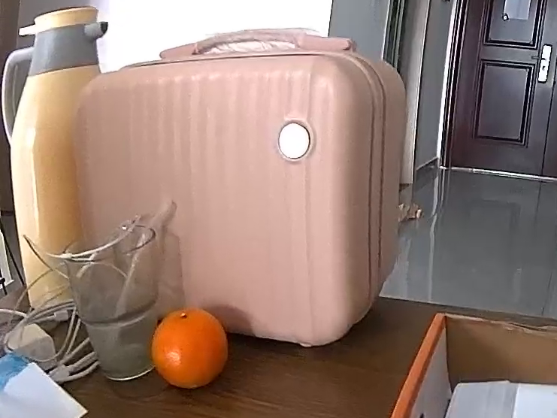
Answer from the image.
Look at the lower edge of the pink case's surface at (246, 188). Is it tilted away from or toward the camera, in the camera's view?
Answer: Away.
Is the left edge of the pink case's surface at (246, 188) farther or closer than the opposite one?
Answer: Farther.
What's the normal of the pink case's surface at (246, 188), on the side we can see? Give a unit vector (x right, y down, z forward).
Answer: x=-0.44, y=0.28, z=-0.85
